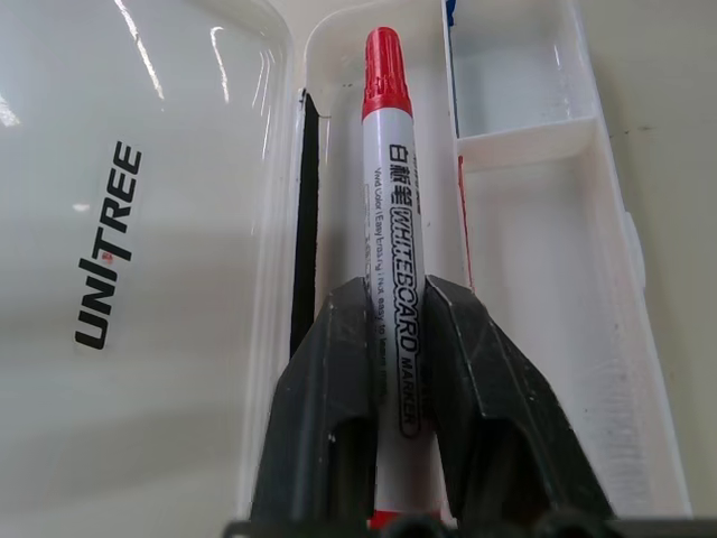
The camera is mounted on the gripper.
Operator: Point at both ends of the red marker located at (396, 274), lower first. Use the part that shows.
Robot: (409, 524) and (383, 28)
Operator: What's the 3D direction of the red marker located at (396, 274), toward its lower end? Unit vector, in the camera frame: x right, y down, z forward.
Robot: (0.02, 0.92, -0.38)
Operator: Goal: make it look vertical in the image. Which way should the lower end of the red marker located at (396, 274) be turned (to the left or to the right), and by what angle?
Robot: turn it 3 degrees left
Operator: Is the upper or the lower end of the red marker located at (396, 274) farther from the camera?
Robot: upper
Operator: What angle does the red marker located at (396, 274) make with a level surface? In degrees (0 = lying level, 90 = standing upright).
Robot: 1 degree
